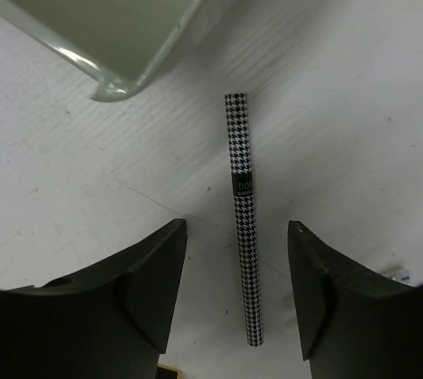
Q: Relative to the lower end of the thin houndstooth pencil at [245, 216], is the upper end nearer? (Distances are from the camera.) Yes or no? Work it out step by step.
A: Ends: upper [235, 93]; lower [256, 346]
Axis, lower to upper (right, down, forward): x=-0.10, y=-0.97, z=-0.23
Result: yes
